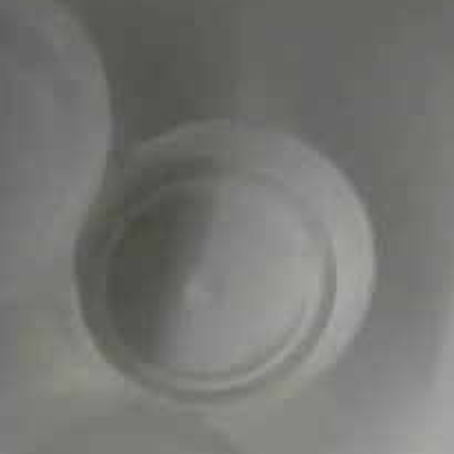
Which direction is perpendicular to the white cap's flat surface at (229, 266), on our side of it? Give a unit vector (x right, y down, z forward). (0.23, -0.27, -0.93)
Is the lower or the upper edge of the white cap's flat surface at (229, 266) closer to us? the lower edge
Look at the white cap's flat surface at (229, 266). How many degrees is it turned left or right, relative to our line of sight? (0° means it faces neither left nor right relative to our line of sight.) 14 degrees right
